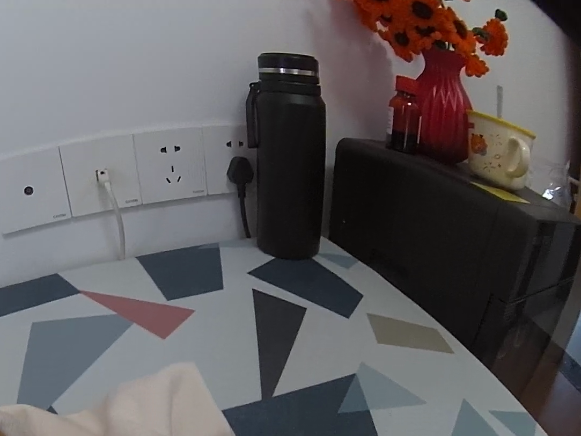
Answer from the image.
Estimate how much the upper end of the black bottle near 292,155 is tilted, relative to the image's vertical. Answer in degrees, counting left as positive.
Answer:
0
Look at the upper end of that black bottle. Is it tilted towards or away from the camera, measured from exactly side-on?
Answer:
Towards the camera
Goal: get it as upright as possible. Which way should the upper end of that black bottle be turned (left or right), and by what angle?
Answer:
0 degrees
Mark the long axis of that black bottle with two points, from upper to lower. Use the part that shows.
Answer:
289,53 and 287,258
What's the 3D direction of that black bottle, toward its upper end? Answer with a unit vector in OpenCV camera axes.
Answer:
[0.08, -0.95, -0.30]
